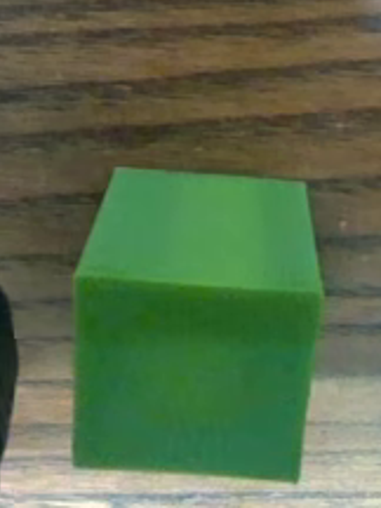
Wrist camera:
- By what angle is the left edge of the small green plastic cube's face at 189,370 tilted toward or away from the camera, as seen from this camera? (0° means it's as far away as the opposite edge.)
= 5 deg away
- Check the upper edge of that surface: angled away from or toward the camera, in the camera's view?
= toward
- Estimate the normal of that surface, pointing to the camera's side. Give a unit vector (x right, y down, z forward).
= (-0.07, 0.49, -0.87)
